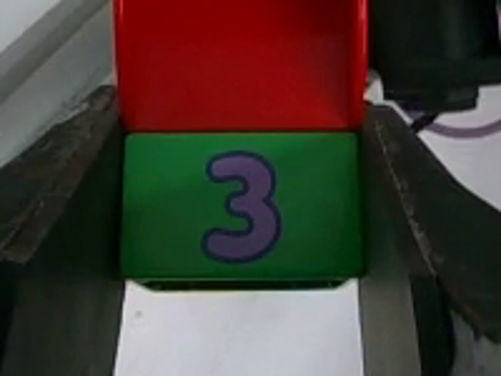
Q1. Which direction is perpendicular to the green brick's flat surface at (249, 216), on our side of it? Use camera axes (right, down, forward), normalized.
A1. (0.00, -0.04, -1.00)

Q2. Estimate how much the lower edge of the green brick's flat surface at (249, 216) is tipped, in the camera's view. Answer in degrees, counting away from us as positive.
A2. -1

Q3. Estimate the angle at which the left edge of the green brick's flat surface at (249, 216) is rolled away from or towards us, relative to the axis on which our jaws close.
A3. 2° towards.

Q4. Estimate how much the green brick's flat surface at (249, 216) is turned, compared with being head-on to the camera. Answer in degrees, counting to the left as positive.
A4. 0

